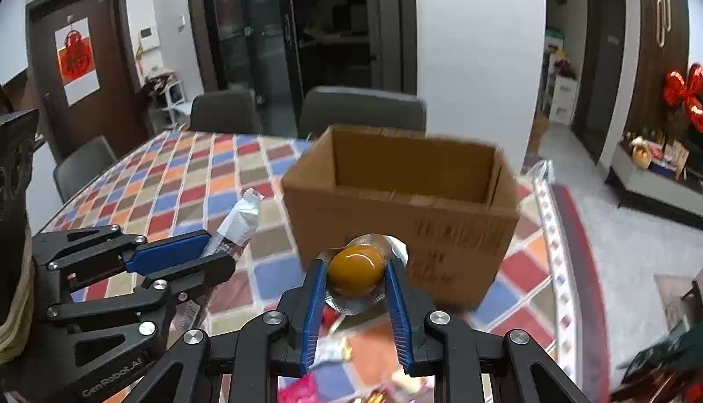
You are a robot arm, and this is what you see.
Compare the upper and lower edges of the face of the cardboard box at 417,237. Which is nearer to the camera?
Upper

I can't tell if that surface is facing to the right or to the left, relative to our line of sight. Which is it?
Left

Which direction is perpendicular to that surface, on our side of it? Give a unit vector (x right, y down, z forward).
(-0.32, 0.59, -0.74)

